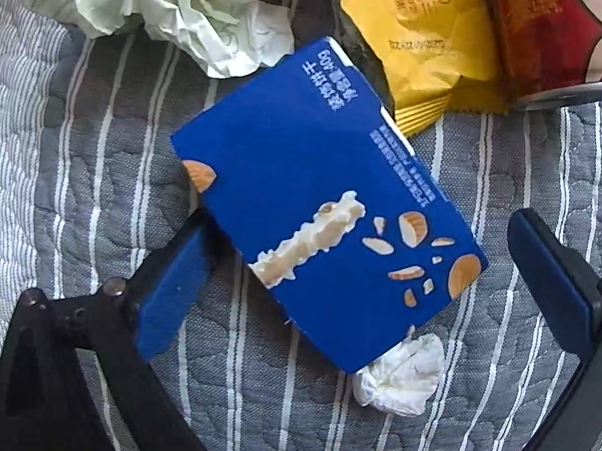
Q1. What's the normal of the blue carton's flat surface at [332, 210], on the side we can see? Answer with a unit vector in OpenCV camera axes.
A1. [0.00, 0.17, -0.99]

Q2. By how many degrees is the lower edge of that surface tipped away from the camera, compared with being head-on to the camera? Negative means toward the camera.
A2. 7

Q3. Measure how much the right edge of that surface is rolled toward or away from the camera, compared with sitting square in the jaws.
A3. 9° away

